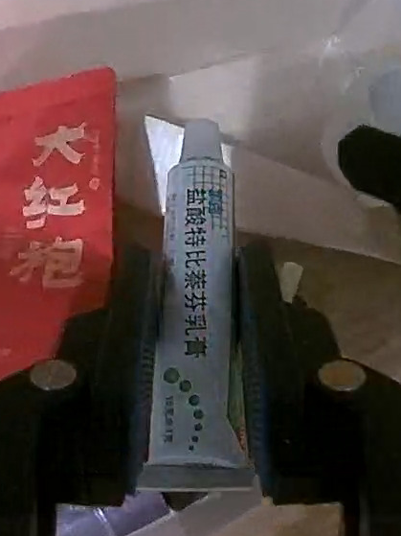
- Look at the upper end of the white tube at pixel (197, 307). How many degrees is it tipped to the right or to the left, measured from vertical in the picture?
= To the right by 2 degrees.
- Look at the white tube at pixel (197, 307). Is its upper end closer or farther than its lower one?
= Farther.
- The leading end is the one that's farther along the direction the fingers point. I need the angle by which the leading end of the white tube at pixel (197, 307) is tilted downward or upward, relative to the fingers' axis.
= Upward by 24 degrees.
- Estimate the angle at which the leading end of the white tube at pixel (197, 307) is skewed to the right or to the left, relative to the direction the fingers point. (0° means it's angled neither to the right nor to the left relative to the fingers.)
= To the right by 2 degrees.
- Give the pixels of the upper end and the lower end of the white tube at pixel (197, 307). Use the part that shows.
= (202, 120) and (191, 491)
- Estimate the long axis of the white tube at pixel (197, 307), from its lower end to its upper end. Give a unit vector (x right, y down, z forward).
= x=0.02, y=-0.81, z=0.59
